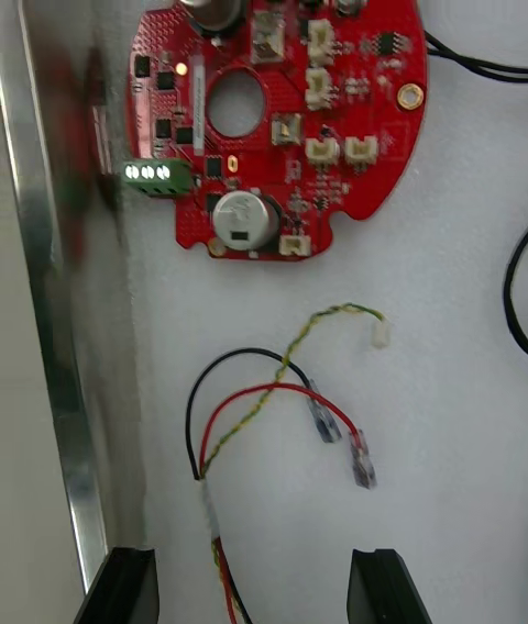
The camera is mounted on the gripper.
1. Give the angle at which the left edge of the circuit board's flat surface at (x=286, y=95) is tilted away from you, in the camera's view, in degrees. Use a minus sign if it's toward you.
12
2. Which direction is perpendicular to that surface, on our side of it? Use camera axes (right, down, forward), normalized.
(-0.24, 0.16, -0.96)
